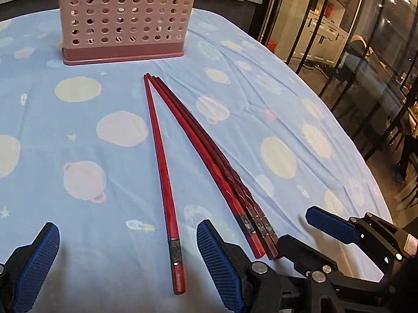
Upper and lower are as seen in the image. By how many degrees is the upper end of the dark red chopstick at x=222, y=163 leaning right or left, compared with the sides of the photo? Left by 35°
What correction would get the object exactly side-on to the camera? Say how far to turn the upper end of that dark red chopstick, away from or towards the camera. Turn it towards the camera by 25°
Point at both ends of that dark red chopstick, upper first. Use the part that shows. x=154, y=76 and x=279, y=256
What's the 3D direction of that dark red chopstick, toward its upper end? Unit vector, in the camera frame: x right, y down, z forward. (-0.53, -0.75, 0.39)
